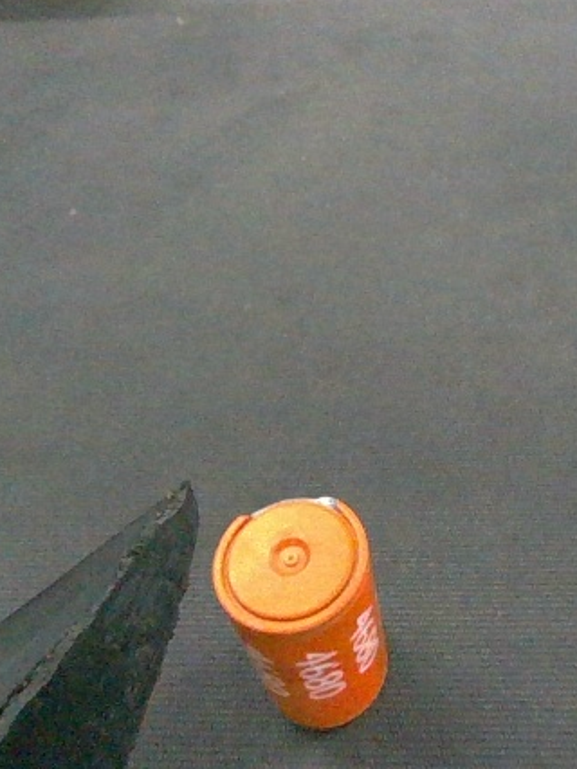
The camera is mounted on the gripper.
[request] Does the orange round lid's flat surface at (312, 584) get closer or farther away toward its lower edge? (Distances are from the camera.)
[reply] Closer.
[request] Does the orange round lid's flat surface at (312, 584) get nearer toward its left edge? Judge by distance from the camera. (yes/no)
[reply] No.
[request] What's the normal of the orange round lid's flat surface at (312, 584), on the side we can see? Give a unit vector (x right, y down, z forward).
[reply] (-0.16, -0.69, -0.71)
